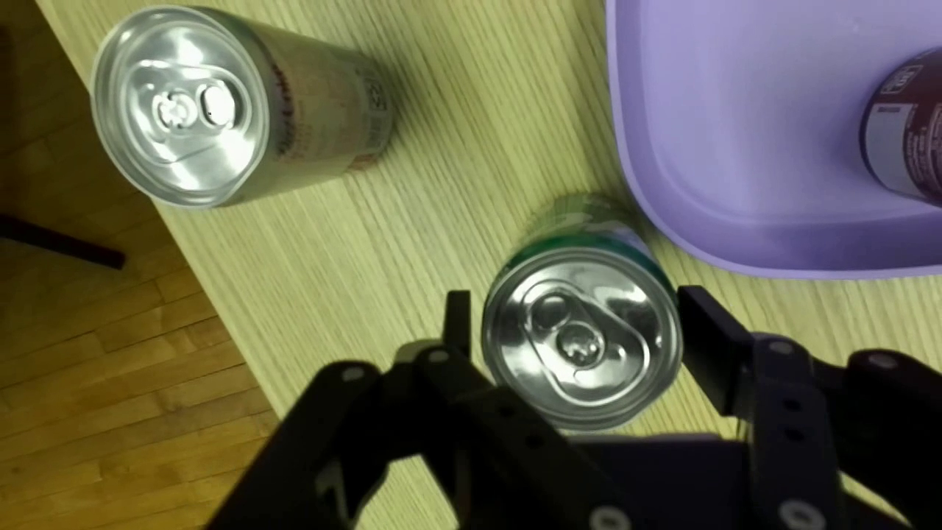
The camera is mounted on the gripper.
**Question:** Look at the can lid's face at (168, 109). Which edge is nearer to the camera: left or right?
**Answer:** the right edge

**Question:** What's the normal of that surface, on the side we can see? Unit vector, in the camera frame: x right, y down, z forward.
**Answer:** [-0.16, 0.28, -0.95]

